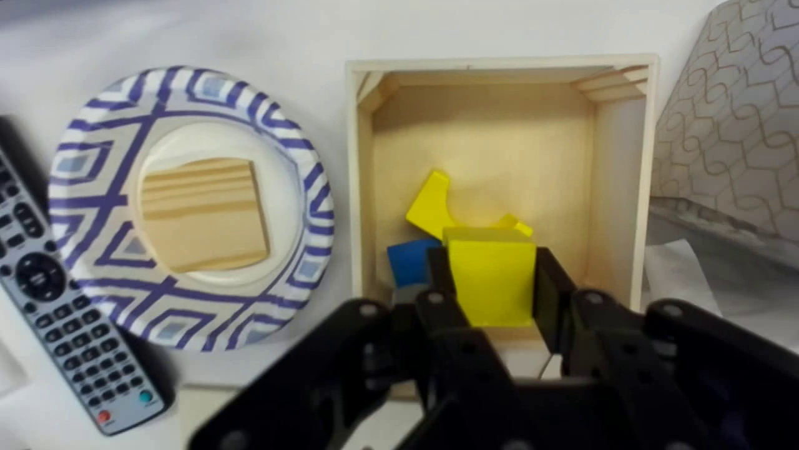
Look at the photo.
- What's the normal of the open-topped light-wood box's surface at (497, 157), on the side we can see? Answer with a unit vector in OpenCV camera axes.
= x=-0.05, y=0.20, z=-0.98
